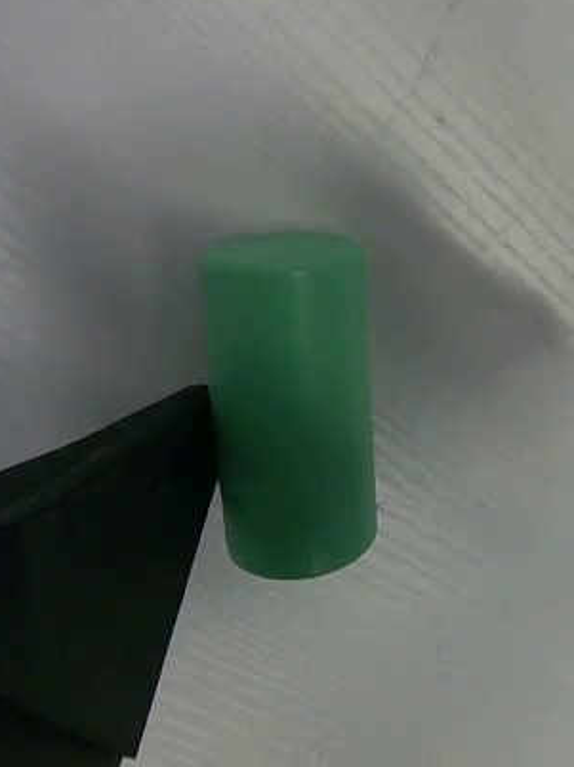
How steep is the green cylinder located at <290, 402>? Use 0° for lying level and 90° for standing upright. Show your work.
Ends: upper <275, 233>; lower <306, 577>
Axis, lower to upper (right, down, forward): [-0.09, -0.95, -0.30]
Up: [0.10, 0.35, -0.93]
Result: 3°
